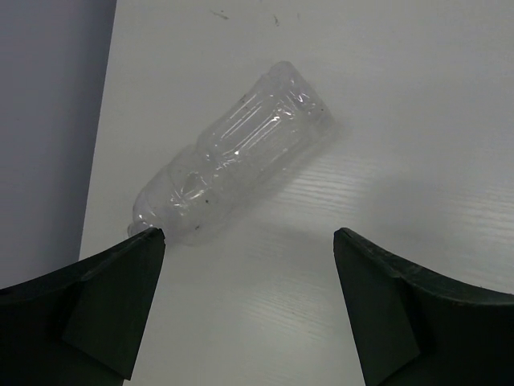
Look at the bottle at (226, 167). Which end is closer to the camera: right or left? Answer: the right end
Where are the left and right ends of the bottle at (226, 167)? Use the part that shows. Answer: (139, 245) and (313, 89)
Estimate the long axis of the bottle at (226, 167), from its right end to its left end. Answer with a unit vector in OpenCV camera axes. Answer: (-0.75, 0.63, 0.21)
